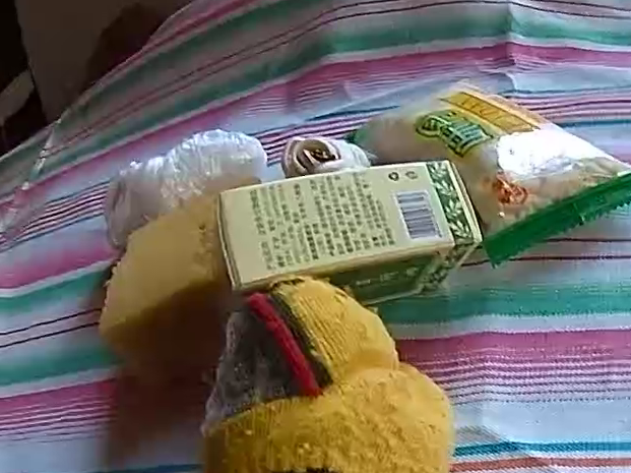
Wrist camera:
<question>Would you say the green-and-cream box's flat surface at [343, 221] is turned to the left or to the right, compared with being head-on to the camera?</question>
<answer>Right</answer>
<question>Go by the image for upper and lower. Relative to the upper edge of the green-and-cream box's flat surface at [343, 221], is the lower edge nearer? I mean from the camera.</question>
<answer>Yes</answer>
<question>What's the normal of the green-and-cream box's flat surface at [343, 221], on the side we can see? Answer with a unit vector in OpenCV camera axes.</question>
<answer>[0.16, -0.53, -0.84]</answer>
